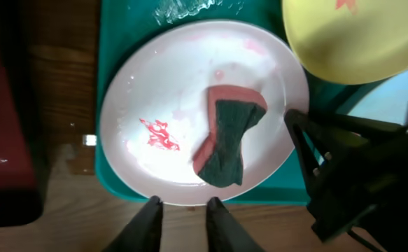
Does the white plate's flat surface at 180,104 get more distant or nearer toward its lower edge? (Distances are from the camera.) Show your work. Normal (right, down, forward): x=0.24, y=0.51, z=-0.83
Result: more distant
